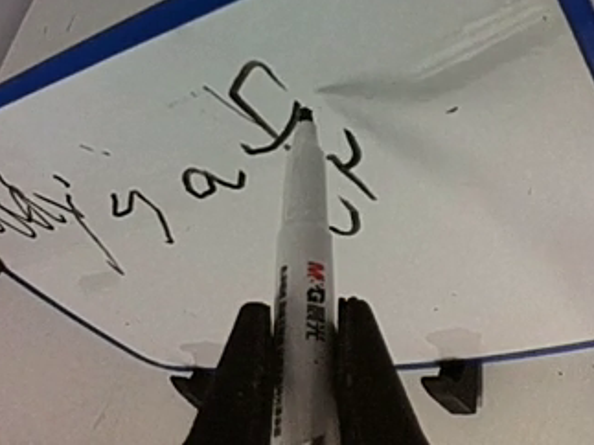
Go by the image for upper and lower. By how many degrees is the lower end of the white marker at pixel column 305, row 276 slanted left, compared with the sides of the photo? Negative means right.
1
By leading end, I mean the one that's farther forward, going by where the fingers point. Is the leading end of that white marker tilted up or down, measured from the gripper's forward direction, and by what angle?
Down by 6°.
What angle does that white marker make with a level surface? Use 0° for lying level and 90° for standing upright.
24°.
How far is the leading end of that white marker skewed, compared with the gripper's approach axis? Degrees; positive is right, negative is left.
1
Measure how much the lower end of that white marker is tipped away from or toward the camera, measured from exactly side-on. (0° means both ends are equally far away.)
Toward by 49°.
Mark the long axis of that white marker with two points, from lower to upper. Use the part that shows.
column 302, row 444 and column 307, row 109
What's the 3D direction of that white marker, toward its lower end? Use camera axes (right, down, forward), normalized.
(-0.02, 0.65, -0.76)
